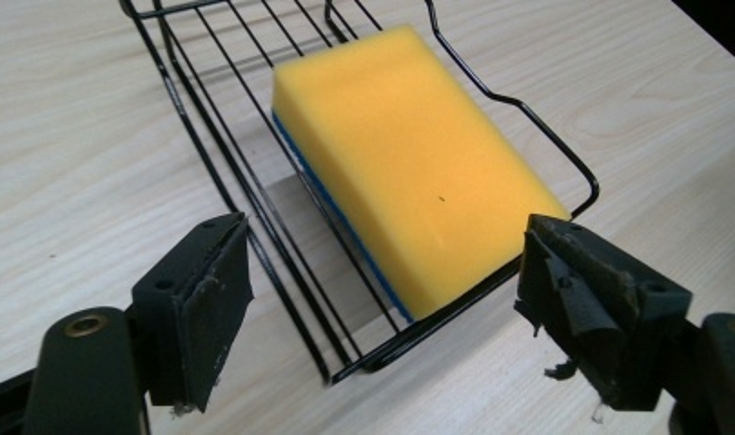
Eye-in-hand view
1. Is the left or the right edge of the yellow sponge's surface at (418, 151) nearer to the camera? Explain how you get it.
Normal (right, down, forward): x=0.21, y=-0.39, z=-0.90
Result: Left
